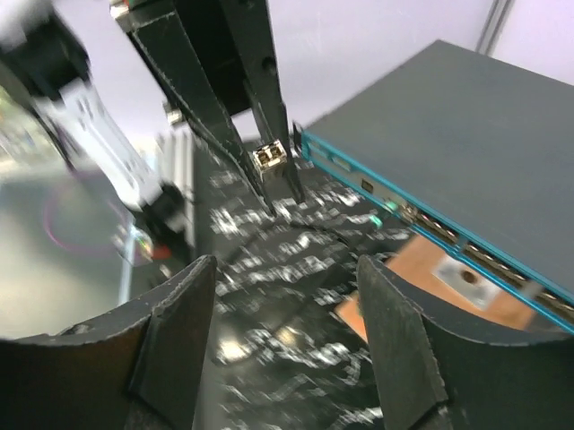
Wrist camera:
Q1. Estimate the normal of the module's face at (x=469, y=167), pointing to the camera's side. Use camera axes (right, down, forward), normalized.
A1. [-0.08, -0.61, -0.79]

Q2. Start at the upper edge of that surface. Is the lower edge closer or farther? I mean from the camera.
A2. closer

